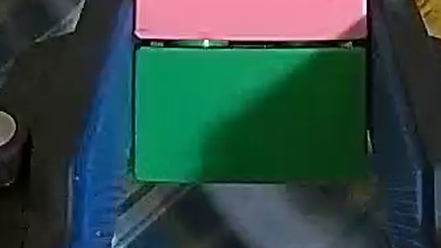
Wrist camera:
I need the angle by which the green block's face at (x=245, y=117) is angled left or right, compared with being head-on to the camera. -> 0°
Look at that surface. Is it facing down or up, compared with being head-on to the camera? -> down
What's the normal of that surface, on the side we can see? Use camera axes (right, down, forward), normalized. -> (-0.03, 0.40, -0.92)
